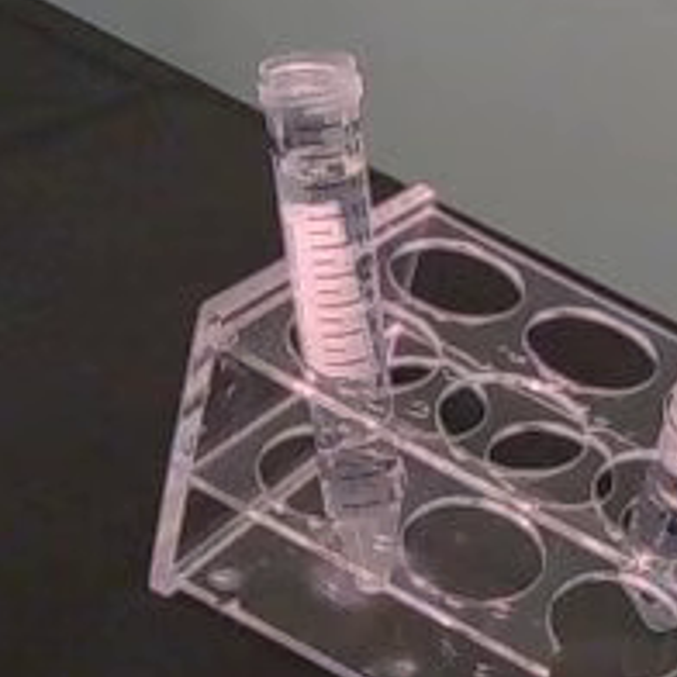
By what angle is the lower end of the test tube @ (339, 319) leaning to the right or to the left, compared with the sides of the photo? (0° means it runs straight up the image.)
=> 8 deg right
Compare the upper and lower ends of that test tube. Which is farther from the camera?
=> lower
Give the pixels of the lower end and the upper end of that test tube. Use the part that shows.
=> (375, 589) and (304, 52)
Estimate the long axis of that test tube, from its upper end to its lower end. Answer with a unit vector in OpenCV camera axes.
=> x=0.13, y=0.92, z=0.36
